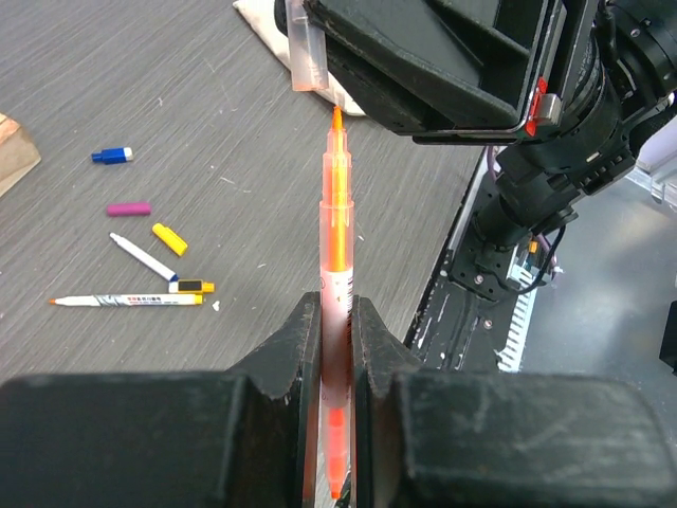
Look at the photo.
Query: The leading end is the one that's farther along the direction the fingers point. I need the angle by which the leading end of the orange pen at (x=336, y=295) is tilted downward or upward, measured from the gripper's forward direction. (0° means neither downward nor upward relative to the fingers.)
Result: 57 deg up.
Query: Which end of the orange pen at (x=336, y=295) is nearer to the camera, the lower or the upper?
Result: Upper.
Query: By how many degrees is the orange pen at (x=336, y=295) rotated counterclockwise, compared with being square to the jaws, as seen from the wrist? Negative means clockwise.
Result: 0
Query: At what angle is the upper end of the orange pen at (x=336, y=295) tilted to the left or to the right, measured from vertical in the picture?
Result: 0 deg.
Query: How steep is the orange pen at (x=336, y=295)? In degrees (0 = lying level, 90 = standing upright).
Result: 42 deg.
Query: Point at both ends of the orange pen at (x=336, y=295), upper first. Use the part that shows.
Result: (x=338, y=107) and (x=335, y=497)
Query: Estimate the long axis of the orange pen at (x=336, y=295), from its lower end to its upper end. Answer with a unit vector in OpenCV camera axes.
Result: [0.01, -0.95, -0.30]
